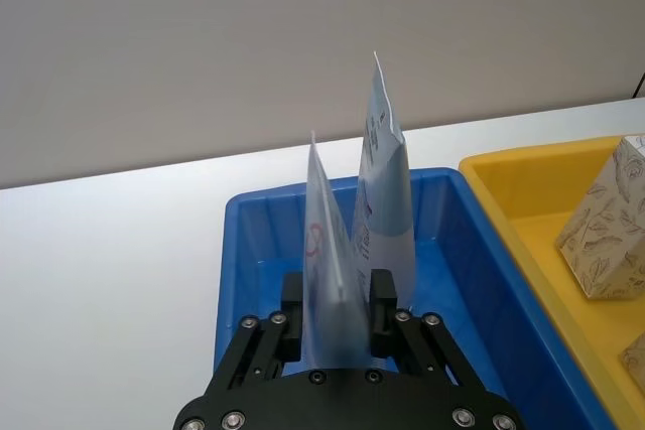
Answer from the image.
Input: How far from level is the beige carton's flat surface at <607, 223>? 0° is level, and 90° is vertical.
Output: 85°
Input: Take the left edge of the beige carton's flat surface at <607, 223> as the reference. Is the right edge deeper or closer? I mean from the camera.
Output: closer
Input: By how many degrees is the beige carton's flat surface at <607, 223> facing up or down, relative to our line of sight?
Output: up by 3°
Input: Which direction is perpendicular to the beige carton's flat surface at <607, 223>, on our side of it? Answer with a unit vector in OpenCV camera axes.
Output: (-1.00, -0.02, -0.03)
